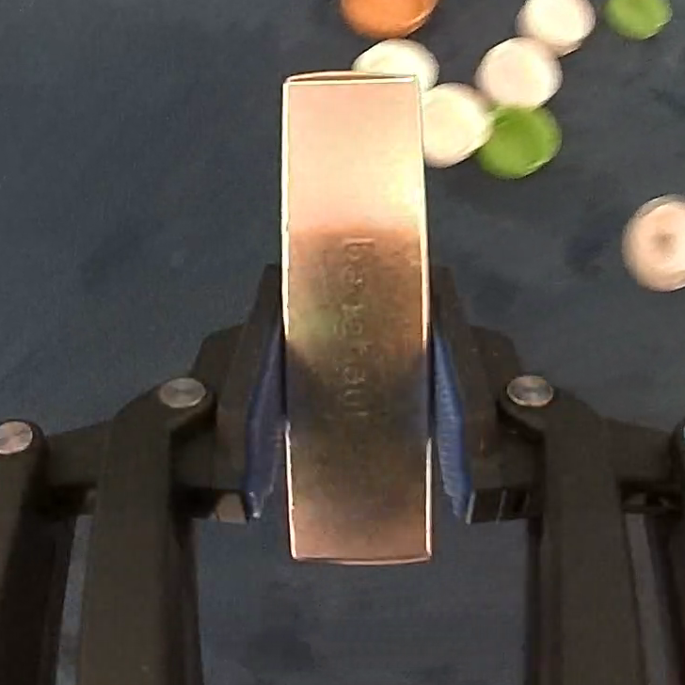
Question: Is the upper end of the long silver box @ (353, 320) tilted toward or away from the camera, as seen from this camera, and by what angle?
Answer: 3 degrees toward

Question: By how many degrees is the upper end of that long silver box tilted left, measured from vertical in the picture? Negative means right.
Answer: 1

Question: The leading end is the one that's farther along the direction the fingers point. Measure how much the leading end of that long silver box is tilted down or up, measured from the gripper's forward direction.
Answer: 59 degrees up

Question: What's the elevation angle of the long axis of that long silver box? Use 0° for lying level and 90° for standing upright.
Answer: 8 degrees

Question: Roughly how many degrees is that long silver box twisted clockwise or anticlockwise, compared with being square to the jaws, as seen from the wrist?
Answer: 2 degrees anticlockwise

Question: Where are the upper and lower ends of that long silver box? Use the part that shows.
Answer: (349, 72) and (359, 565)

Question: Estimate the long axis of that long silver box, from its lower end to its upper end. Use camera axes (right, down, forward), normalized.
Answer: x=-0.02, y=-1.00, z=-0.08

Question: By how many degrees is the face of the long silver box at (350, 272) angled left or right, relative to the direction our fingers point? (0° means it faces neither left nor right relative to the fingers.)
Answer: 2 degrees right

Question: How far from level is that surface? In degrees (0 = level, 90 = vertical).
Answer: 9 degrees

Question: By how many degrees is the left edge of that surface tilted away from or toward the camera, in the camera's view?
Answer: 1 degree toward

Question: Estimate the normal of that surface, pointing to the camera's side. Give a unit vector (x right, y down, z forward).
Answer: x=0.00, y=0.07, z=-1.00

